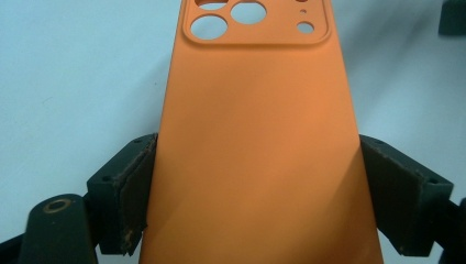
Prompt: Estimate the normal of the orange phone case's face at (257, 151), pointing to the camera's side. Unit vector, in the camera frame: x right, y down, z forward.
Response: (0.00, -0.39, -0.92)

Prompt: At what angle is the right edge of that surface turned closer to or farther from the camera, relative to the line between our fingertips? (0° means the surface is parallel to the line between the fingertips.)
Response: 0 degrees

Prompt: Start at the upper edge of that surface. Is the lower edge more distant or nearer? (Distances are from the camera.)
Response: nearer

